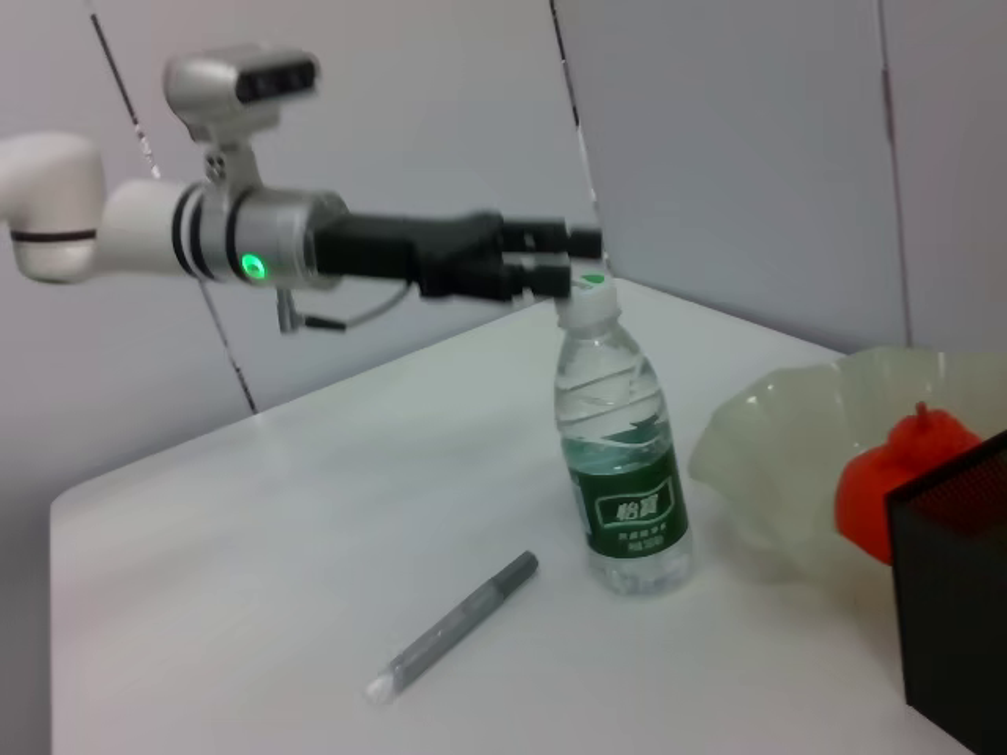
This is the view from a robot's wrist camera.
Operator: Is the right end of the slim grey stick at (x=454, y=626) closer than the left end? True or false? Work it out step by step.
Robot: Ends: right (x=534, y=556); left (x=370, y=699)
Axis, left to right (right, down, forward): x=0.68, y=-0.47, z=0.56
Result: False
